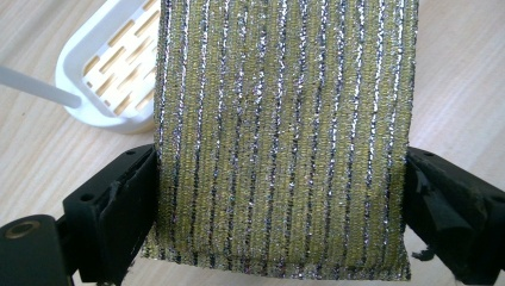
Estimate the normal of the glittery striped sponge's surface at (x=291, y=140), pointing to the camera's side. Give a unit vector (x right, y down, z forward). (-0.06, 0.02, -1.00)
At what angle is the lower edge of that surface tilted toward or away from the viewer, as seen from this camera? 0°
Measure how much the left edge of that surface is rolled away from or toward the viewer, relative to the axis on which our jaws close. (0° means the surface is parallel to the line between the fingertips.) Away by 3°
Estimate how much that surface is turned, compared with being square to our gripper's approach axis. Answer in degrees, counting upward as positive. 17
